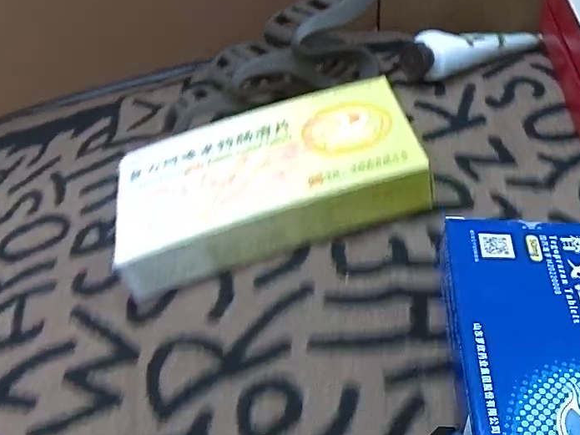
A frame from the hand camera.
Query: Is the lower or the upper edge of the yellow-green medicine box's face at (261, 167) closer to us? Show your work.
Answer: Normal (right, down, forward): (-0.21, -0.70, -0.68)
Result: the lower edge
